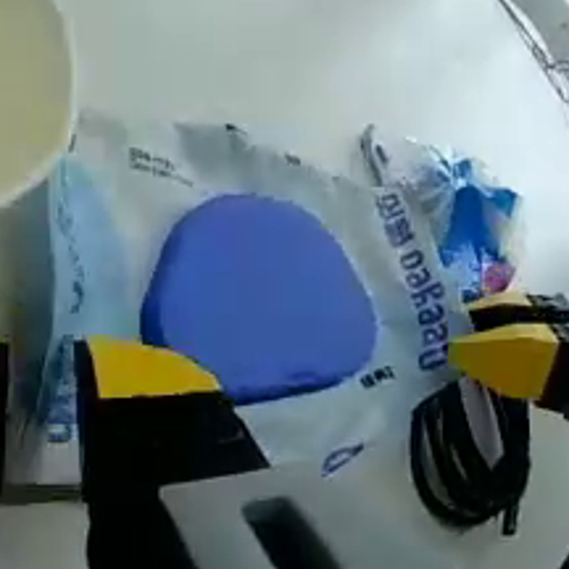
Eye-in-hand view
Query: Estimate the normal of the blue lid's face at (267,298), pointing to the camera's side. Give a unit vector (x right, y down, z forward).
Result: [0.70, -0.33, -0.63]
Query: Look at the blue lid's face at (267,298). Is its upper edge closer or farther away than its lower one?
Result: farther away
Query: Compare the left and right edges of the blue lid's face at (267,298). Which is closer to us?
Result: the left edge
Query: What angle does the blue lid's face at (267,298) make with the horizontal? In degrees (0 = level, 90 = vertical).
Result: 1 degree
